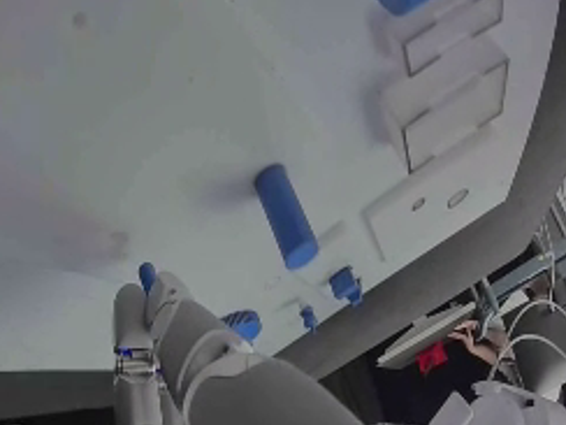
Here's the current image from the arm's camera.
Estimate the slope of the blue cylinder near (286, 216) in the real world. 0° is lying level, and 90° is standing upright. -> 84 degrees
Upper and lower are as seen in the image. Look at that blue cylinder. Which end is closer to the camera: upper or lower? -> Lower
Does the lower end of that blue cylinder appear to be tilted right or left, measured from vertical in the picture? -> Right
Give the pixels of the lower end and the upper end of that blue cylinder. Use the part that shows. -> (305, 263) and (265, 169)
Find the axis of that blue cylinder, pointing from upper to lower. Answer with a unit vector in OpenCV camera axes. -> [0.36, 0.71, -0.61]
